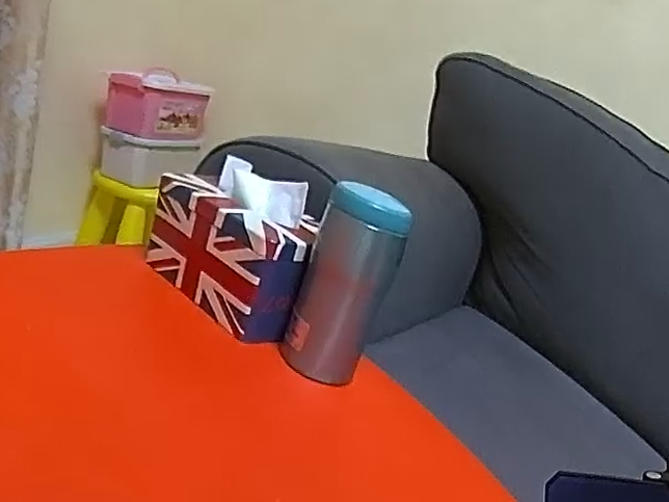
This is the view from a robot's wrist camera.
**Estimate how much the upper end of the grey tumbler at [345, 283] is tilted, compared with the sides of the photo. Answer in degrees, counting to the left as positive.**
-18

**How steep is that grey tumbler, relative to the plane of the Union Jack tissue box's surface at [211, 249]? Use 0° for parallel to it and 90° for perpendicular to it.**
0°

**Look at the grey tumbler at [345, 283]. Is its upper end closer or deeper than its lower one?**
closer

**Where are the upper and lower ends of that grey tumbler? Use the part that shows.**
[374, 188] and [312, 379]

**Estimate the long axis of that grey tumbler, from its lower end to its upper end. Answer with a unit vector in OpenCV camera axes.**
[0.31, -0.92, -0.25]

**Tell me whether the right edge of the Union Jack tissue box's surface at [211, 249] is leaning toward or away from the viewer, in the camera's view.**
toward the viewer

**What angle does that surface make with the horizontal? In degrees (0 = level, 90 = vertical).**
89°

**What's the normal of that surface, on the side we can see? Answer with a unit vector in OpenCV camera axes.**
[-0.67, -0.01, -0.75]

